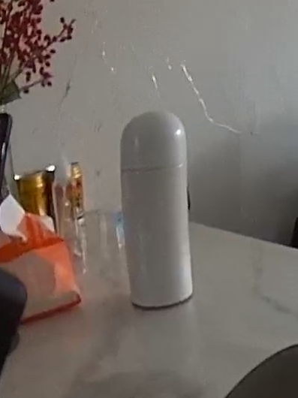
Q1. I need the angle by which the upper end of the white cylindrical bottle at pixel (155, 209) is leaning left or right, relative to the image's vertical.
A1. Left by 5 degrees.

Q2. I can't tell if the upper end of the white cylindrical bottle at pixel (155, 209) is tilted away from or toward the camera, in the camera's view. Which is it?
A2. Toward the camera.

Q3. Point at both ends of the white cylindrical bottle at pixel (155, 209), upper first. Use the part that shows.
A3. (149, 112) and (167, 306)

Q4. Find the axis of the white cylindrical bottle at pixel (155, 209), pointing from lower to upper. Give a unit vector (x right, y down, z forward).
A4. [-0.12, -0.98, -0.14]

